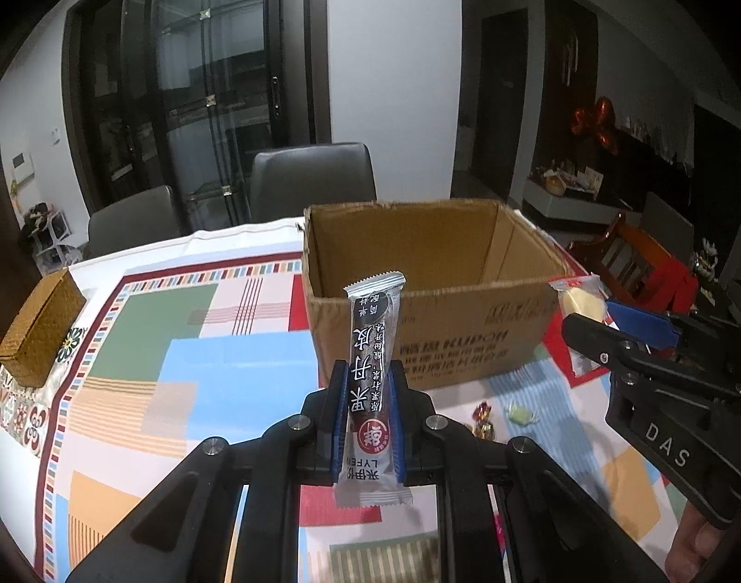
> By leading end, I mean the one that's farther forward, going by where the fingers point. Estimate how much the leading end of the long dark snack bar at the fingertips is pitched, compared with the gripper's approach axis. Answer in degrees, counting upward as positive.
42
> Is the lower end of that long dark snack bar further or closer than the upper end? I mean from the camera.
closer
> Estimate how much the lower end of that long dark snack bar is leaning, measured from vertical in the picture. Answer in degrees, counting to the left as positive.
2
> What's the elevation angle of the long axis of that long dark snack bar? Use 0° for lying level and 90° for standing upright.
15 deg
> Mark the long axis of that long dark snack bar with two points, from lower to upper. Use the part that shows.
<367, 508> and <373, 270>
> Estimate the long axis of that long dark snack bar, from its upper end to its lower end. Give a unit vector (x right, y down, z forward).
(-0.02, 0.83, -0.56)
